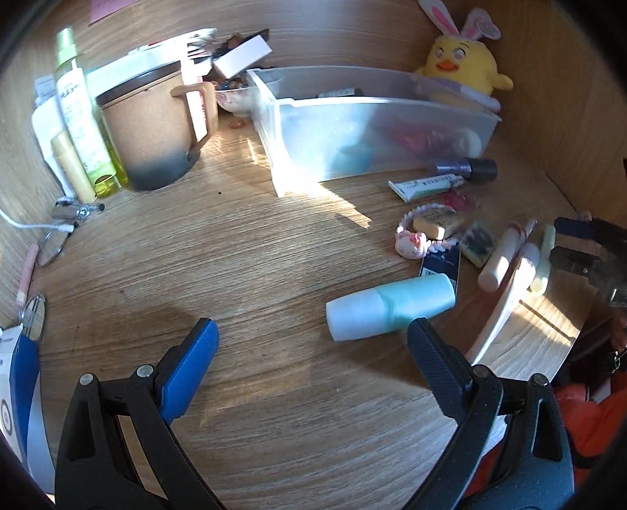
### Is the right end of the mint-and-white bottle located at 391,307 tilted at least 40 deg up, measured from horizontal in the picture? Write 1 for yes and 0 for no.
0

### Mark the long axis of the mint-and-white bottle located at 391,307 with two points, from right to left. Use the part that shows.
452,285 and 327,325

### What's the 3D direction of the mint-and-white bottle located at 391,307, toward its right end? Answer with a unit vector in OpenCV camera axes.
[0.97, -0.23, 0.07]

